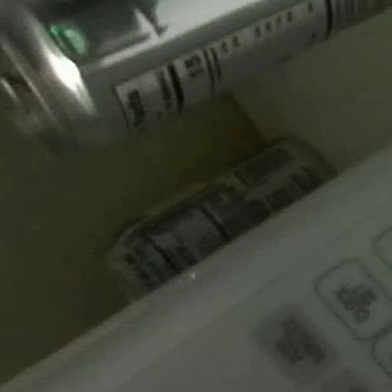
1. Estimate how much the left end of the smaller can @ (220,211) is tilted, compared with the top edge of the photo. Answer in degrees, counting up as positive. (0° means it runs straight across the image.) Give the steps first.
Ends: left (111,278); right (317,151)
Result: -32
